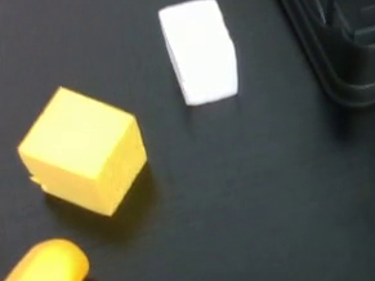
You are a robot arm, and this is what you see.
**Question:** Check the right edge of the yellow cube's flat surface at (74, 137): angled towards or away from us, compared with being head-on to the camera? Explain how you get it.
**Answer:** Normal (right, down, forward): (-0.09, -0.53, -0.84)
Result: towards us

